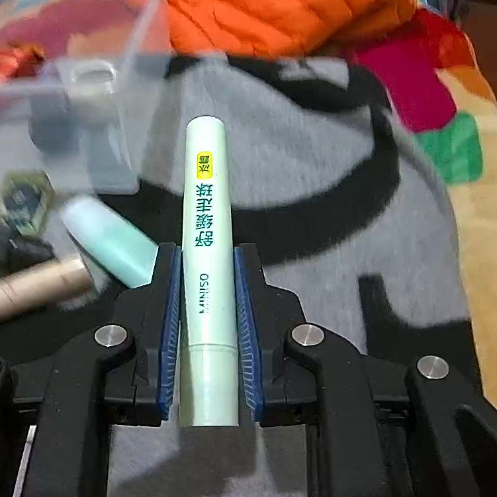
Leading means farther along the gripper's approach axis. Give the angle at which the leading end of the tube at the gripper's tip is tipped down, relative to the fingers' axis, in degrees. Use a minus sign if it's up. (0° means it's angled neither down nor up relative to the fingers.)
-37
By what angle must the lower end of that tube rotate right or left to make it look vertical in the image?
Turn it left by 1 deg.
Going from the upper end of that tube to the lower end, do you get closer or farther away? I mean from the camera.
Closer.
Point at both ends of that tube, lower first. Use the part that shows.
column 210, row 427 and column 206, row 116
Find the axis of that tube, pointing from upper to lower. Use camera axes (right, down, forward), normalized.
(0.06, 0.91, -0.42)
